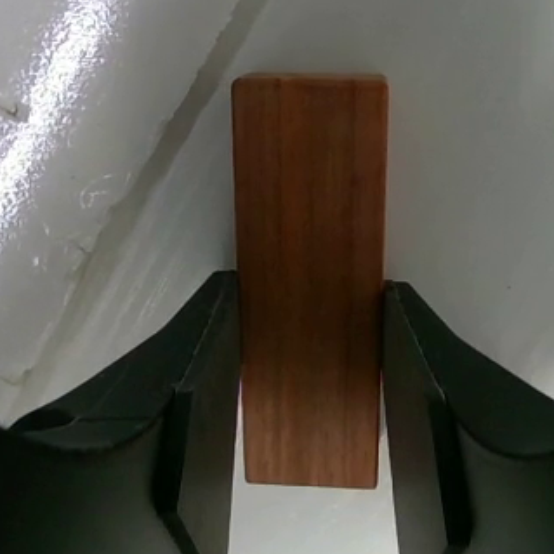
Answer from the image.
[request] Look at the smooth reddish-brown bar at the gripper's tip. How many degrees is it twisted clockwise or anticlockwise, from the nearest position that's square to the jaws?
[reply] 0°
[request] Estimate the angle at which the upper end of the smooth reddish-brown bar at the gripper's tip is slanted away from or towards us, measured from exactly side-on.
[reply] towards us by 22°
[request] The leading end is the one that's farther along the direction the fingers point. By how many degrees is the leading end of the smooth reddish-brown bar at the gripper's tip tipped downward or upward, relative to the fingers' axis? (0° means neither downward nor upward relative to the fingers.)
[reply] upward by 55°
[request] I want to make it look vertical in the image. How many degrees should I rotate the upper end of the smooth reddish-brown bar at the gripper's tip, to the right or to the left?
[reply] 0°
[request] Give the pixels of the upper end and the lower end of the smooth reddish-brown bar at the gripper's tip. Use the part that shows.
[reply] [311, 74] and [312, 488]
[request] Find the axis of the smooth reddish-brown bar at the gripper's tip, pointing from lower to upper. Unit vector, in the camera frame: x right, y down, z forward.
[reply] [-0.02, -0.94, -0.35]
